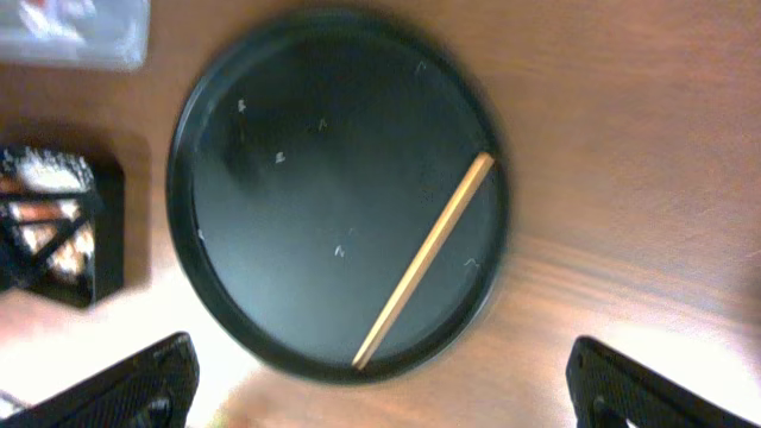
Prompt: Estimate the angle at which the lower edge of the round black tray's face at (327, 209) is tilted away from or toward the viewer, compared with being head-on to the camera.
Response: Away from the viewer by 7 degrees.

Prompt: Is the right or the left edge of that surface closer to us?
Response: The right edge.

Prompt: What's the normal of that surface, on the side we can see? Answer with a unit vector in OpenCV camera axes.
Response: (-0.31, 0.11, -0.95)

